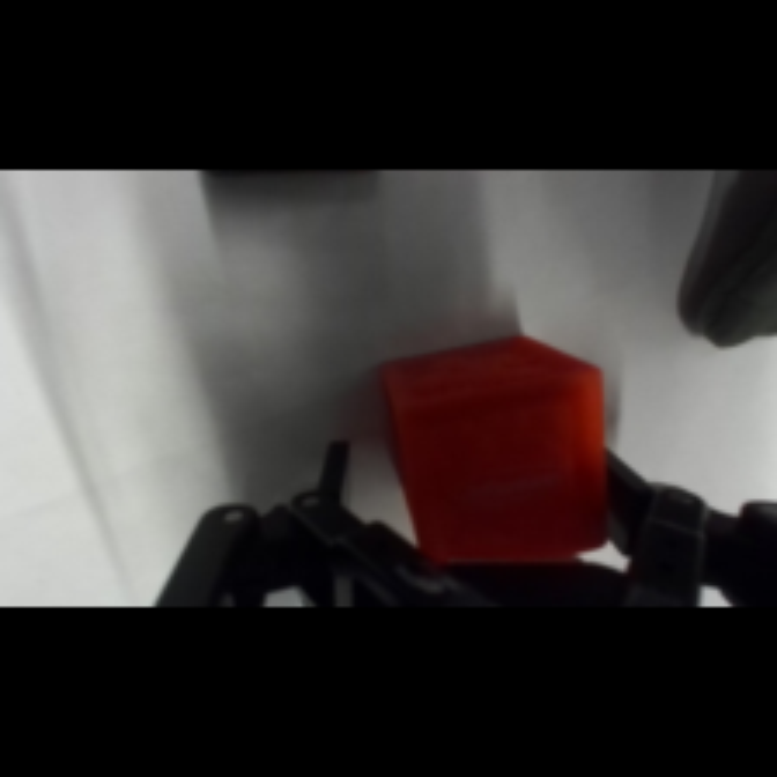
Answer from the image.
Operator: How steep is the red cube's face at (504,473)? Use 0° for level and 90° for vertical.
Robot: 1°
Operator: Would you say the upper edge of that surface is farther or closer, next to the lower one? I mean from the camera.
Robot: Closer
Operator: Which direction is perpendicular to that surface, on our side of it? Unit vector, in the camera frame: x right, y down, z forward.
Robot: (0.06, 0.26, -0.96)
